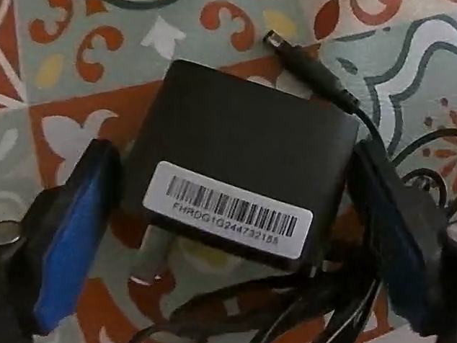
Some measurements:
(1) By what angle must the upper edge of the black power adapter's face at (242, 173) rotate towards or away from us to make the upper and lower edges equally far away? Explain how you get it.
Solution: Normal (right, down, forward): [0.03, -0.17, -0.99]
Result: Turn it towards us by 9°.
